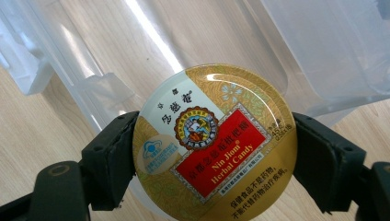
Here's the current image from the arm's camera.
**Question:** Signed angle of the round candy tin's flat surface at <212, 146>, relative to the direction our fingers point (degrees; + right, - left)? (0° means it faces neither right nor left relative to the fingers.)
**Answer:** -1

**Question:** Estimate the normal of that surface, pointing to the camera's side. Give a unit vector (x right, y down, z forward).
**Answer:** x=0.00, y=0.06, z=-1.00

